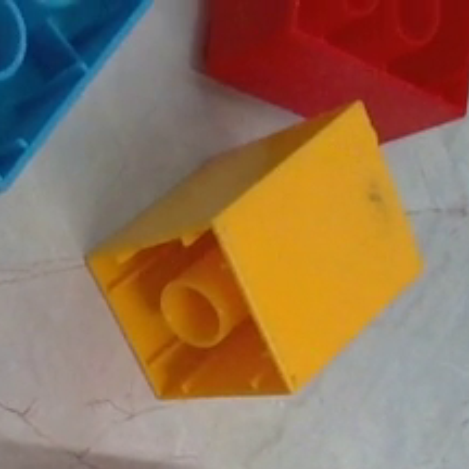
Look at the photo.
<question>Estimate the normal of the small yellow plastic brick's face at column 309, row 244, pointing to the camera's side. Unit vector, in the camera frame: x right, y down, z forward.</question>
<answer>x=0.71, y=-0.17, z=-0.68</answer>
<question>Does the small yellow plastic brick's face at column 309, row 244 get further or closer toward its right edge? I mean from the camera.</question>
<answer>further</answer>
